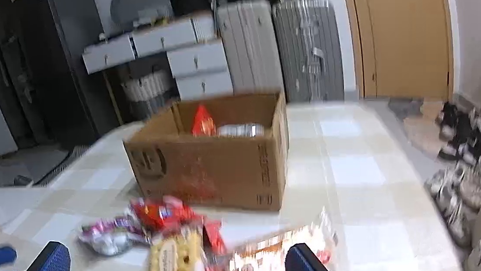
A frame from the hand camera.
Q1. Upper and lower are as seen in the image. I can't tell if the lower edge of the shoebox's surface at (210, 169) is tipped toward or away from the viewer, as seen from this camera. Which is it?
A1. Away.

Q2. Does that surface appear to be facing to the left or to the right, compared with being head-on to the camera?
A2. Left.

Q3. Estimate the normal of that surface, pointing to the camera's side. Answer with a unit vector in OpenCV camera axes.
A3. [-0.27, 0.44, -0.86]

